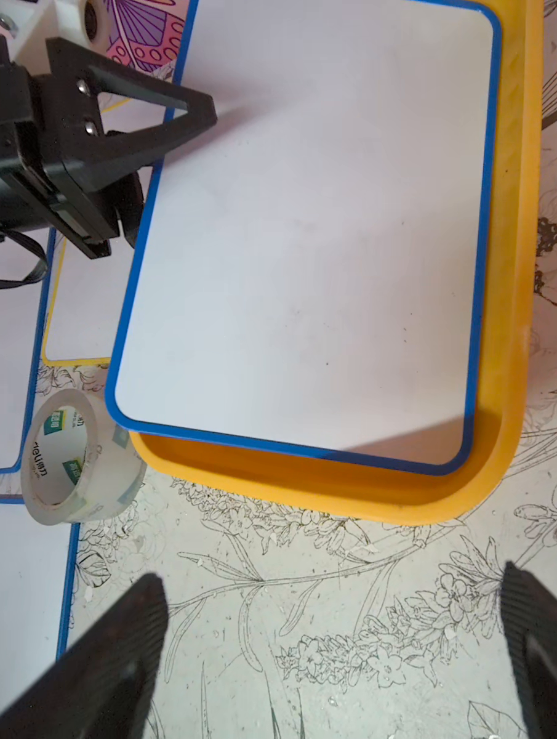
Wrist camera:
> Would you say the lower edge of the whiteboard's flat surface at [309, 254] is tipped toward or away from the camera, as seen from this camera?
Toward the camera.
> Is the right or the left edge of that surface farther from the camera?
The left edge.
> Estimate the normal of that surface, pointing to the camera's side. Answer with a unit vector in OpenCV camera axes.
(-0.33, -0.18, -0.92)
